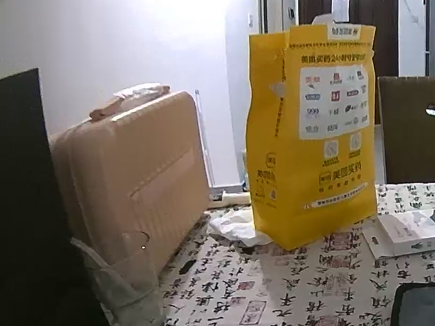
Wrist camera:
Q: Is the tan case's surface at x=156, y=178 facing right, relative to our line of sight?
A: yep
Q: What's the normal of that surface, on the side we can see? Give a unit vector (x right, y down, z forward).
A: x=0.92, y=-0.12, z=-0.36
